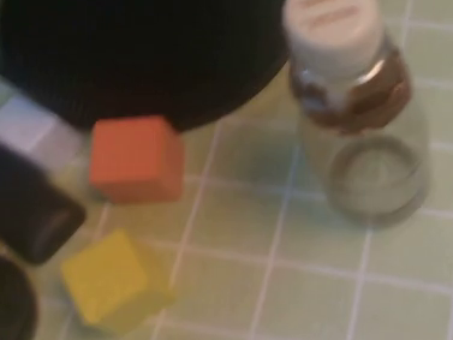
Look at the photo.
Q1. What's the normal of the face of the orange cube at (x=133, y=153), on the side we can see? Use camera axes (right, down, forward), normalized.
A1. [-0.23, -0.36, -0.90]

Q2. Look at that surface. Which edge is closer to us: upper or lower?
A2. The lower edge.

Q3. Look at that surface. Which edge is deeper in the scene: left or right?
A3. The left edge.

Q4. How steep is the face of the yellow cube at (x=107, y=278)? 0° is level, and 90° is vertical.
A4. 4 degrees.

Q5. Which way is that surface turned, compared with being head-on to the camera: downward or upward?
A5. Upward.

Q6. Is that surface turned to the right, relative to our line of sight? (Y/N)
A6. N

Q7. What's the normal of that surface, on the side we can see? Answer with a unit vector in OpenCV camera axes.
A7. [-0.28, -0.33, -0.90]

